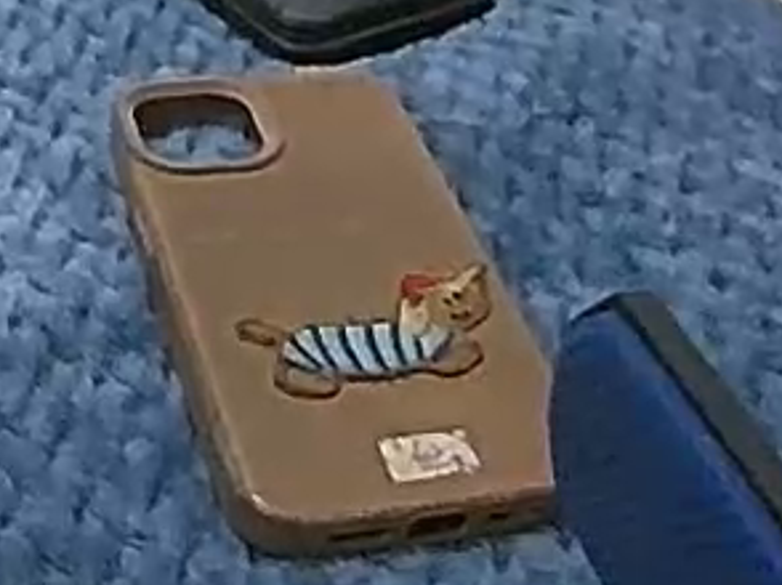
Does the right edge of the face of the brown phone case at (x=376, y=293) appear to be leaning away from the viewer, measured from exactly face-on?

yes

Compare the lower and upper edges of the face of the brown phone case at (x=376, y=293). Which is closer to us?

lower

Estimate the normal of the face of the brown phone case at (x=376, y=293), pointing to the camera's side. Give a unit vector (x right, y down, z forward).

[0.18, -0.77, -0.61]

